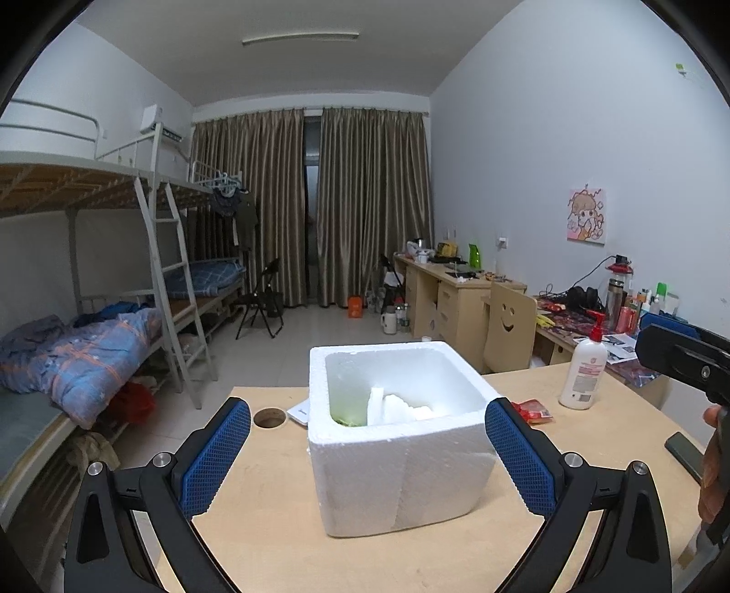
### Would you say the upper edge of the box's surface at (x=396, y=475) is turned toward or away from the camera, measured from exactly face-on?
Toward

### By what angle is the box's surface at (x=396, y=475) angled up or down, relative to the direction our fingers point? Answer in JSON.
{"direction": "down", "degrees": 3}

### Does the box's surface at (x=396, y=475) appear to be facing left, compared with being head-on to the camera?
No

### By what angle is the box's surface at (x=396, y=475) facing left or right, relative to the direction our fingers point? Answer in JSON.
{"direction": "right", "degrees": 9}

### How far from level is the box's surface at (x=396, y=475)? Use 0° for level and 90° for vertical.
90 degrees

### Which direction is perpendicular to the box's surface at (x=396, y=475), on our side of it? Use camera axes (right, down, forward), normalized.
[0.16, 0.24, -0.96]

